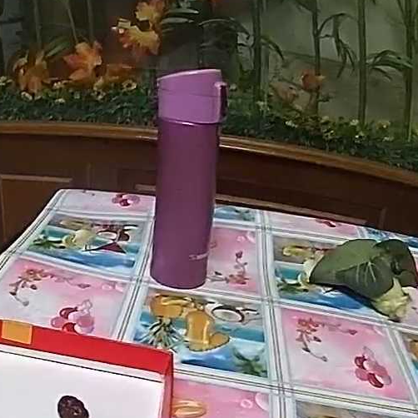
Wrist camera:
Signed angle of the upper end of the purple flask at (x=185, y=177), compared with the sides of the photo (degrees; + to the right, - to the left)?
5
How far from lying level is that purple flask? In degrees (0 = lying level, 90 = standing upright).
89°
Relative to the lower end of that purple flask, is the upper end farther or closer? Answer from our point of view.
closer
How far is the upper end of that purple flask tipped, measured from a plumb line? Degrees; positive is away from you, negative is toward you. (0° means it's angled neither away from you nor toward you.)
1
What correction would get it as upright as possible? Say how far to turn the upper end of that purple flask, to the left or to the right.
0°
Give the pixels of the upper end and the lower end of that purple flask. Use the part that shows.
(x=191, y=65) and (x=173, y=288)
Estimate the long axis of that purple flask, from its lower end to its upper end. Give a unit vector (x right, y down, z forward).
x=0.14, y=-0.94, z=-0.32
